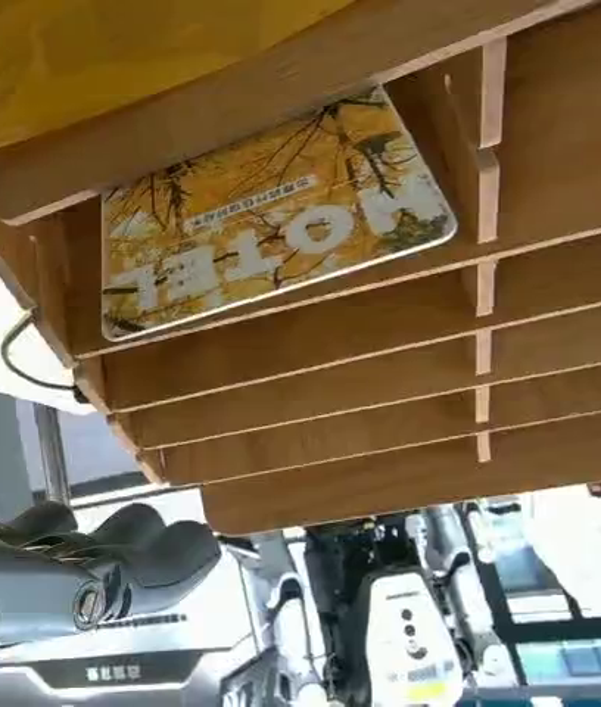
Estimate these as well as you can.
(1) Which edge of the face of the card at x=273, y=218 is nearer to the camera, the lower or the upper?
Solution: Lower.
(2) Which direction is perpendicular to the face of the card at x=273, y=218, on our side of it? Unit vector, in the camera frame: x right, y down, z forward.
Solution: [-0.20, -0.58, -0.79]
